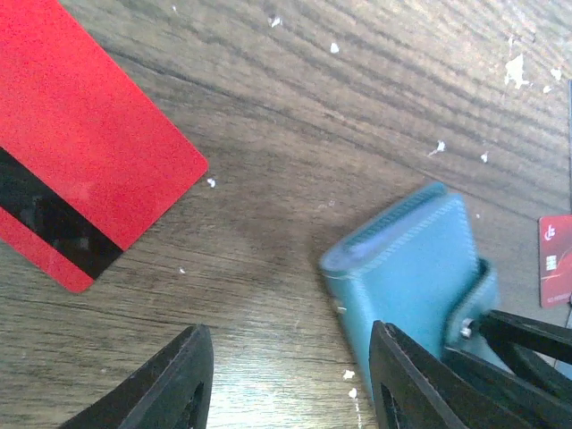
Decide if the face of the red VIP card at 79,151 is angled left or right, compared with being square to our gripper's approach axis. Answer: right
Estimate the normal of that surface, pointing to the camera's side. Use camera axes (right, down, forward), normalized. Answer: [0.45, -0.01, -0.89]
